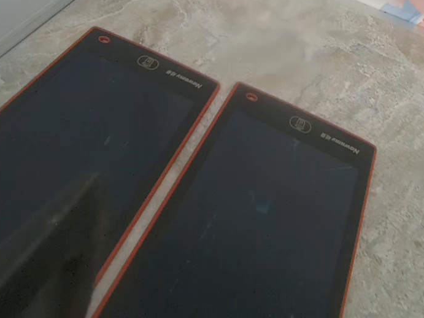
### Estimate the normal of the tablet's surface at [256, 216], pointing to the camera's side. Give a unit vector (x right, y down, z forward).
(0.05, -0.52, -0.85)

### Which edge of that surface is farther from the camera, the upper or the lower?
The upper edge

